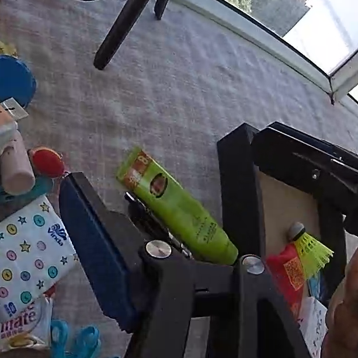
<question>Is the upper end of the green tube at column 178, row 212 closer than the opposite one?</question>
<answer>yep</answer>
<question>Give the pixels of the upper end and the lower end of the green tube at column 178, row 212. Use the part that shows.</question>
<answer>column 123, row 158 and column 230, row 267</answer>
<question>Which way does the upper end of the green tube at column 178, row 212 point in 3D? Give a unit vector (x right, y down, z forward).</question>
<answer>[-0.71, -0.67, -0.24]</answer>
